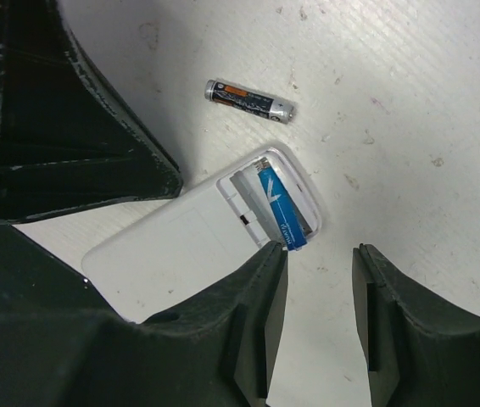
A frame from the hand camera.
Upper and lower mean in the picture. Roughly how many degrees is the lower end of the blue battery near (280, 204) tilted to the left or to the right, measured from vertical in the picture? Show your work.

Ends: lower (299, 248); upper (261, 160)
Result: 23° to the right

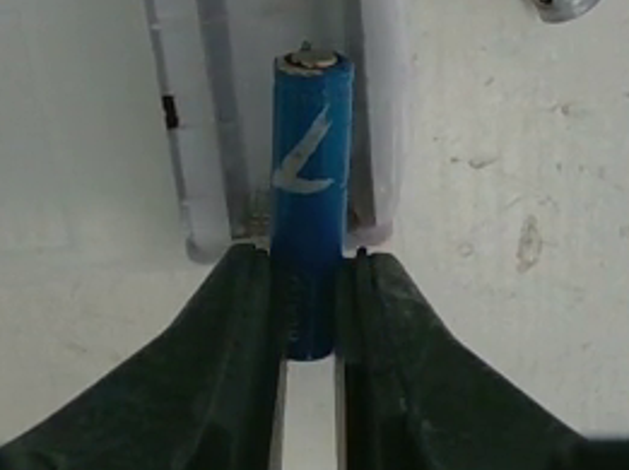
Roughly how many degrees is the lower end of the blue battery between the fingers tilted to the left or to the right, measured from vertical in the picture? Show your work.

Ends: lower (302, 360); upper (317, 47)
Result: 3° to the left

